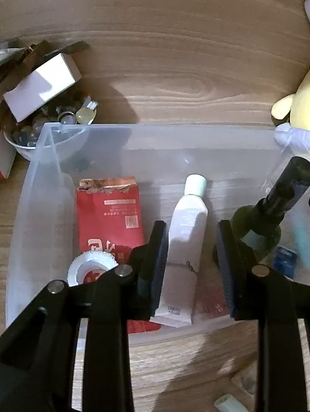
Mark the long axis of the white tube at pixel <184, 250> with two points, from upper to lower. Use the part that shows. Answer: <195, 174> and <172, 326>
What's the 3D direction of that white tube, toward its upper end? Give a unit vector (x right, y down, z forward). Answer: (0.22, -0.83, 0.52)
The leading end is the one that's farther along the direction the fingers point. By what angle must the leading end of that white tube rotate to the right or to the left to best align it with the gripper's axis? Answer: Turn it to the left by 8°
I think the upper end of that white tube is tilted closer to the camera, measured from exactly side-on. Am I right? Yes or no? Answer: No
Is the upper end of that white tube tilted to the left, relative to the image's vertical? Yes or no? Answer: No
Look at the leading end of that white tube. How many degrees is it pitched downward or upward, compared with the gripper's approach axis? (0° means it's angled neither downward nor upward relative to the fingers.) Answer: Upward by 32°
